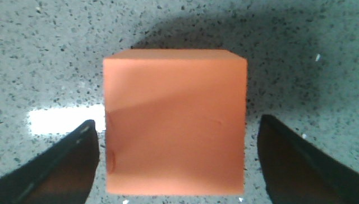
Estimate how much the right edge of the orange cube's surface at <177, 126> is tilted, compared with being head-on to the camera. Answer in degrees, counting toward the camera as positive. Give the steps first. Normal (right, down, forward): x=0.00, y=0.22, z=-0.97
Result: 1
